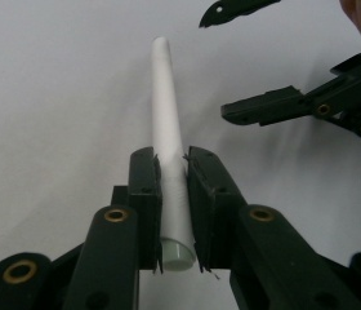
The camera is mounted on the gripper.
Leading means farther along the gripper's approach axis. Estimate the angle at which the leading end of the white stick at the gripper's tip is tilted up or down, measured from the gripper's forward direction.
33 degrees up
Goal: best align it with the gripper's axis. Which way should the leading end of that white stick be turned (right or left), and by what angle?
turn it 1 degree right
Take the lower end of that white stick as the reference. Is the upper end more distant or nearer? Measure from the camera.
more distant
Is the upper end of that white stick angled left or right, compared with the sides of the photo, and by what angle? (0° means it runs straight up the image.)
5 degrees left
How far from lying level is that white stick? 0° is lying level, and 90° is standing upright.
5 degrees
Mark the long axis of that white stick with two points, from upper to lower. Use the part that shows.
(159, 37) and (180, 270)
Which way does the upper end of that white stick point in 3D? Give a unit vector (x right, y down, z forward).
x=-0.09, y=-0.78, z=0.62
